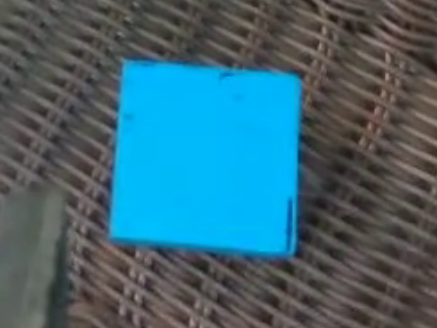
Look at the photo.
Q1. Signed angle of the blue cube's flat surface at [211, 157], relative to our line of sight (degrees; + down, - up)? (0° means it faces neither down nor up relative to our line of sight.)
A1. -6

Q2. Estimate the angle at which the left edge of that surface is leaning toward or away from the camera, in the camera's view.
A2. Toward the camera by 5°.

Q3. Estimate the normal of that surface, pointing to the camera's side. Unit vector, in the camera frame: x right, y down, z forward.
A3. (0.09, -0.10, -0.99)

